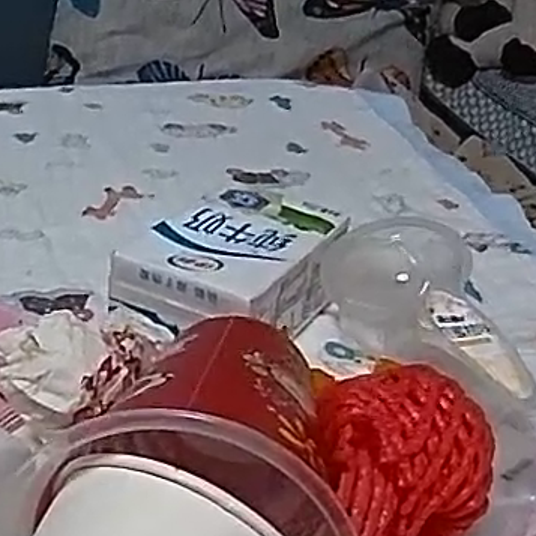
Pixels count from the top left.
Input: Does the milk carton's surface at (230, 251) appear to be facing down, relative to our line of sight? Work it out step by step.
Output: Normal (right, down, forward): (0.11, -0.90, -0.43)
Result: Nope
